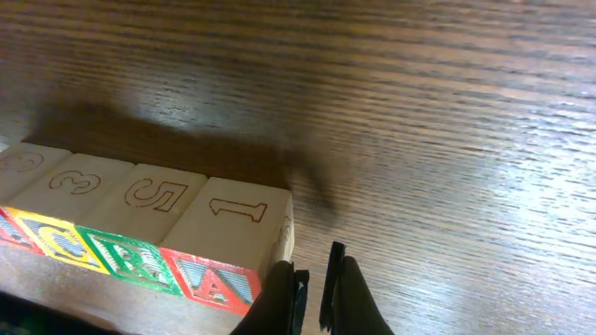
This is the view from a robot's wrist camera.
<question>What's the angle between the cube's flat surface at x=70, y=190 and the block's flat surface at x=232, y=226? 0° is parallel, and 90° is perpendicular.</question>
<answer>3 deg</answer>
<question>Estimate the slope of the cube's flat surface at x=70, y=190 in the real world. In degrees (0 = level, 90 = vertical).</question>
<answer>89 deg</answer>
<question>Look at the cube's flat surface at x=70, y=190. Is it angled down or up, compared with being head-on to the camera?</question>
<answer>up</answer>
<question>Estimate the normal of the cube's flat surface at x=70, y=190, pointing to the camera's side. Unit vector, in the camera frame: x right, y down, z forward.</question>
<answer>(-0.03, -0.76, -0.65)</answer>
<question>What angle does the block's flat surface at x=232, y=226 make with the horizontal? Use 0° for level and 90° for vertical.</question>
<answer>88 deg</answer>
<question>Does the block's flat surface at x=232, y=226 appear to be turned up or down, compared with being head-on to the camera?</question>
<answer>up</answer>
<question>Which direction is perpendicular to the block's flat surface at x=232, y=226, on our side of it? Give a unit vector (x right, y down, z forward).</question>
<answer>(0.01, -0.74, -0.67)</answer>
